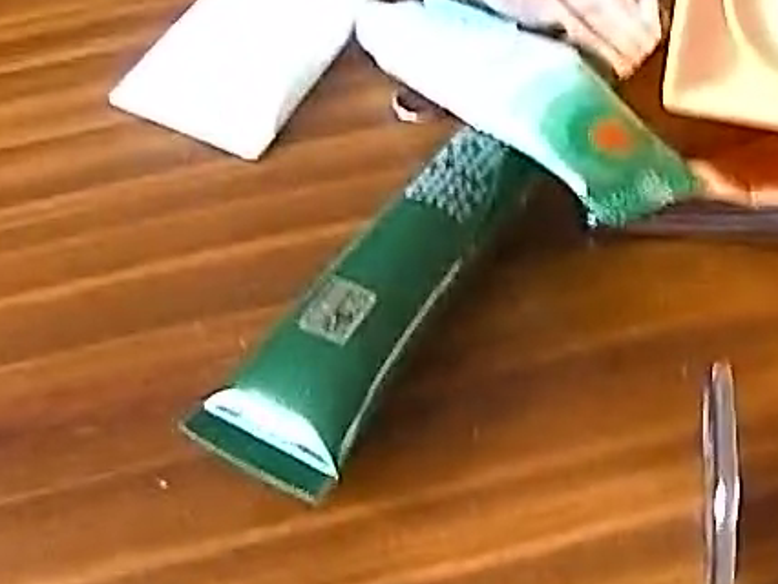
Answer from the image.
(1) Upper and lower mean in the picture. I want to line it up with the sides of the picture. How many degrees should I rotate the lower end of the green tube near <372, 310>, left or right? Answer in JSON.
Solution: {"turn": "right", "degrees": 38}
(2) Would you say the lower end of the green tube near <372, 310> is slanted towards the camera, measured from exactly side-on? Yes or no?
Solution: Yes.
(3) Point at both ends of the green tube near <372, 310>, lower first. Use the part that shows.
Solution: <242, 480> and <509, 145>
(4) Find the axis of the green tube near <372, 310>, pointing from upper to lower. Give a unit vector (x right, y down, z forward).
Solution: x=-0.57, y=0.69, z=-0.45
